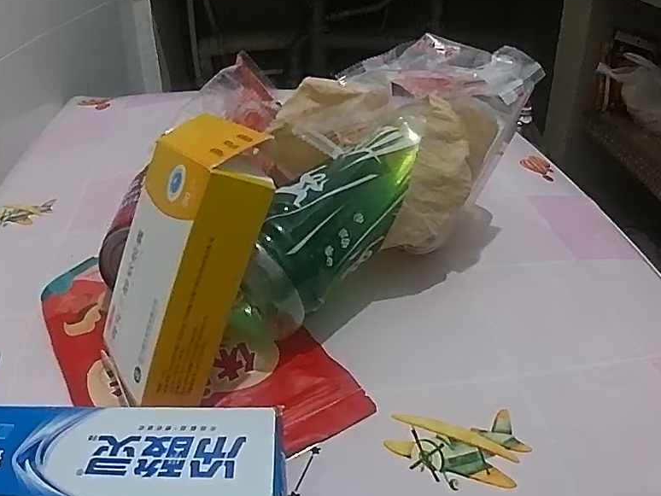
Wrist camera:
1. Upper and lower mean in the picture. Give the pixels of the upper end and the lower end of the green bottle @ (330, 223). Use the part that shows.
(409, 125) and (253, 324)
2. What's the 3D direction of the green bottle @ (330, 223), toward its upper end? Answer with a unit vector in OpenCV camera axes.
[0.53, -0.71, 0.47]
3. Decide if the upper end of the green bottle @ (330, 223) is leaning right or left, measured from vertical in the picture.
Right.
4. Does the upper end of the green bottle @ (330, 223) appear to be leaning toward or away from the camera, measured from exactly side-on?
Away from the camera.
